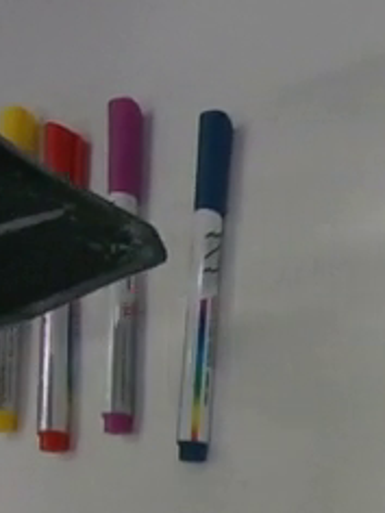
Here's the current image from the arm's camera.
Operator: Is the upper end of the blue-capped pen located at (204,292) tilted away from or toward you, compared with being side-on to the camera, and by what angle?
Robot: 20 deg away from me
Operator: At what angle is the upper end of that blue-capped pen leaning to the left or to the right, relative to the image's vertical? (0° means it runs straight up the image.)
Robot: 4 deg to the right
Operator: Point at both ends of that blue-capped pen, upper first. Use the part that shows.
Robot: (218,111) and (192,462)
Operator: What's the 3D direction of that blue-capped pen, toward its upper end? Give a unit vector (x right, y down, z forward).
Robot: (0.12, -0.93, 0.36)
